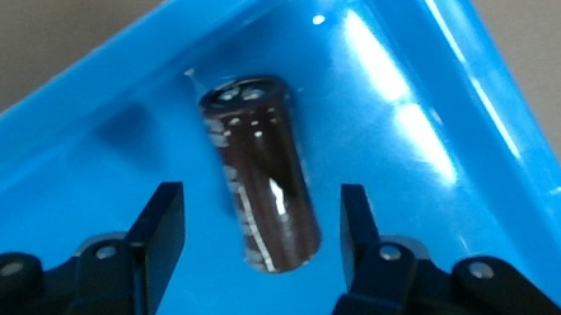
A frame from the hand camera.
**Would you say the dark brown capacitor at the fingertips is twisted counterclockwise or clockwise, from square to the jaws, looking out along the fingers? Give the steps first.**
Ends: lower x=292, y=270; upper x=238, y=79
Axis, upper to lower (right, down, forward): x=0.24, y=0.87, z=0.43
Fingers: x=0.02, y=-0.32, z=0.95
Result: CCW.

